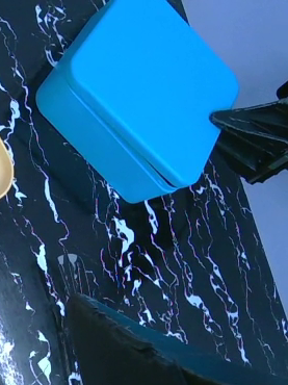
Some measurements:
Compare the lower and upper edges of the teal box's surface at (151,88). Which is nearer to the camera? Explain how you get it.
Normal (right, down, forward): [0.73, -0.24, -0.64]
Result: Lower.
